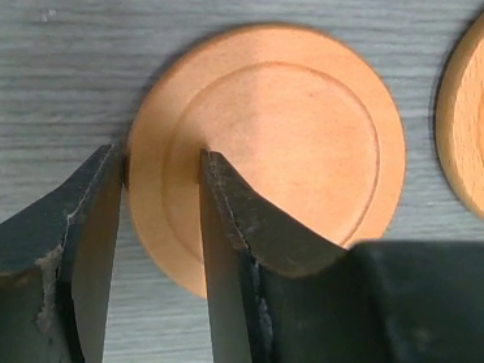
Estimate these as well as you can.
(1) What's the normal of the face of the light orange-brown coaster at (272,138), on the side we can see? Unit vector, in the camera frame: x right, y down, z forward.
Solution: [0.29, 0.32, -0.90]
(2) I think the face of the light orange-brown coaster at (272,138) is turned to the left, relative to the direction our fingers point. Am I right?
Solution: No
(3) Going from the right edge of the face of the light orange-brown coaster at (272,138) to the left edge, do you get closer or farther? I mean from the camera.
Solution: Closer
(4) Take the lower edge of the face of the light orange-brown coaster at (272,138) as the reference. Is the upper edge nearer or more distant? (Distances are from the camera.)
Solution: Nearer
